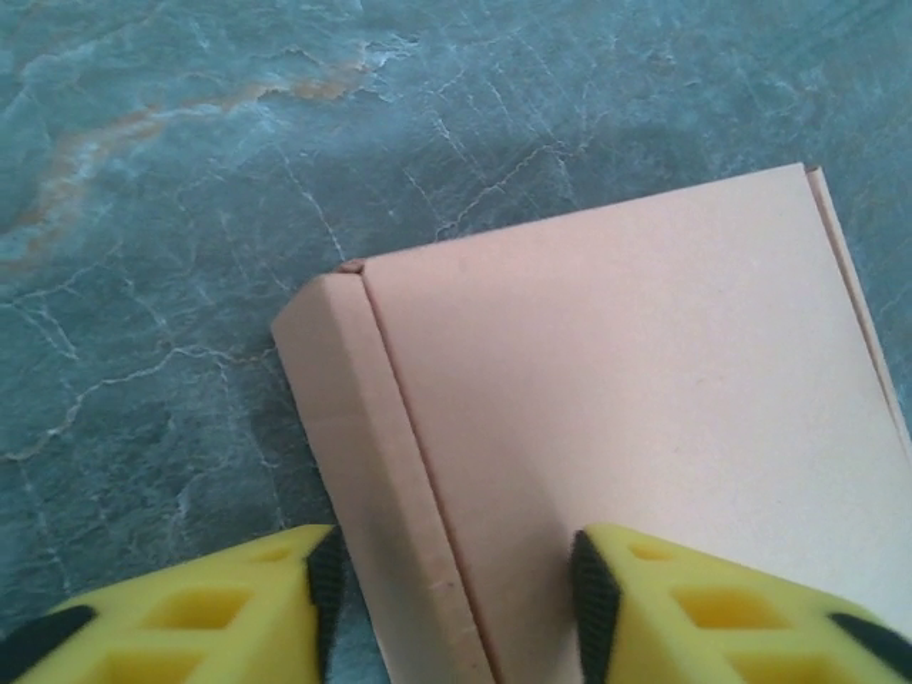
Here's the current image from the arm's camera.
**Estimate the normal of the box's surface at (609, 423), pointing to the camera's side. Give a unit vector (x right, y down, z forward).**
[0.48, -0.16, -0.86]

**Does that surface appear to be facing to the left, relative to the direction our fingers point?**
Nope

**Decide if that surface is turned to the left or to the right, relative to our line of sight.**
Right

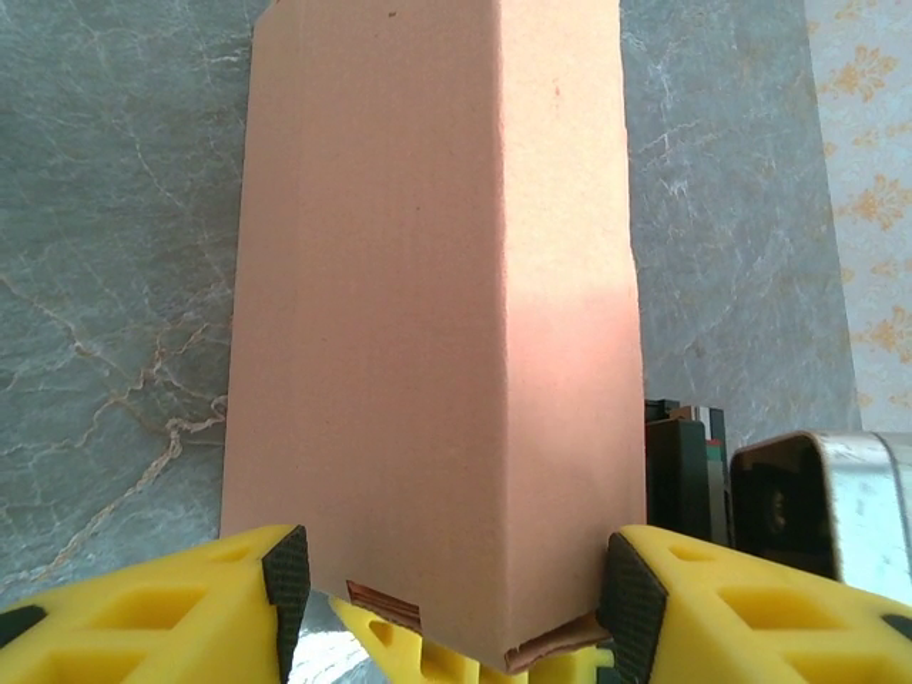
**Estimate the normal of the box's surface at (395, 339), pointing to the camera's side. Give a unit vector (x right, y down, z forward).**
[-0.72, -0.09, -0.69]

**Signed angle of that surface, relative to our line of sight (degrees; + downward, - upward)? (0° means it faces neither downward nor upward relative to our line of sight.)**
-9

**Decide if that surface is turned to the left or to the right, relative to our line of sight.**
Left

